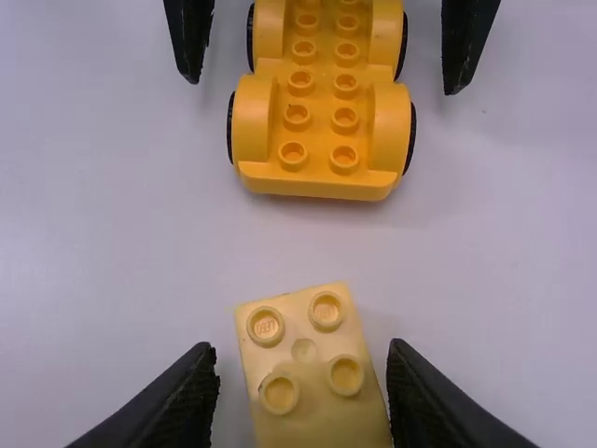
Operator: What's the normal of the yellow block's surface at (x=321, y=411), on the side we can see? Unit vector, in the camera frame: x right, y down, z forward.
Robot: x=0.00, y=-0.40, z=-0.92
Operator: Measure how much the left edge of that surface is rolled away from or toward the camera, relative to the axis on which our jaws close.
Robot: 1 deg toward.
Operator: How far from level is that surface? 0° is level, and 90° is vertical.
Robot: 3 deg.
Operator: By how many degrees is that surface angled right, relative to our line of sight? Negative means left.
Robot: 3
